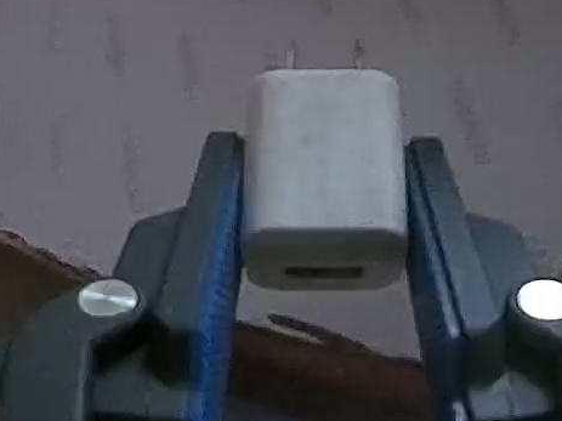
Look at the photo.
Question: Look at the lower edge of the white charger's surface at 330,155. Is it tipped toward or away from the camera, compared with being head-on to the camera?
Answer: Toward.

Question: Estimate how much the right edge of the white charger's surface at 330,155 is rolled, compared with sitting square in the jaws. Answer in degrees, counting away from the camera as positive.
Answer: -3

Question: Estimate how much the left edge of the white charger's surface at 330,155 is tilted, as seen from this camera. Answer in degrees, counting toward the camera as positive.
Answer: -2

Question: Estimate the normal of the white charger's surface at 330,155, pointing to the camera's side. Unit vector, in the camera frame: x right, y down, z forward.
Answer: x=-0.08, y=-0.45, z=-0.89

